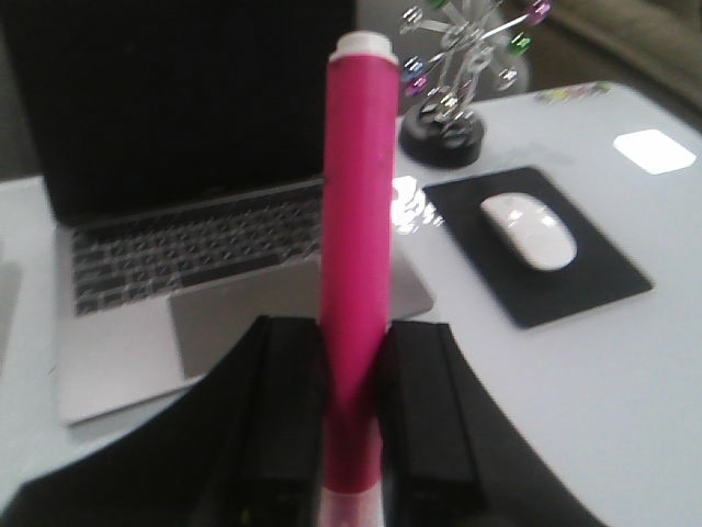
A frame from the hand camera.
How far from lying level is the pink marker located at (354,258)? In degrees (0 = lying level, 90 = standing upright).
53°
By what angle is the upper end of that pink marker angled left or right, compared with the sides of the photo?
right by 2°
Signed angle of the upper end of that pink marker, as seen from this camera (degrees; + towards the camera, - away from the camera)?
11
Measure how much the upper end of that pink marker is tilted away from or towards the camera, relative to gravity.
away by 36°
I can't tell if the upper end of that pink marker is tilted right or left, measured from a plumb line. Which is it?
left
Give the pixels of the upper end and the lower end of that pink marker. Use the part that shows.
(360,31) and (347,492)
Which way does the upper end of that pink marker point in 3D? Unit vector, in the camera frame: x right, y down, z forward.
[0.03, -0.99, -0.17]
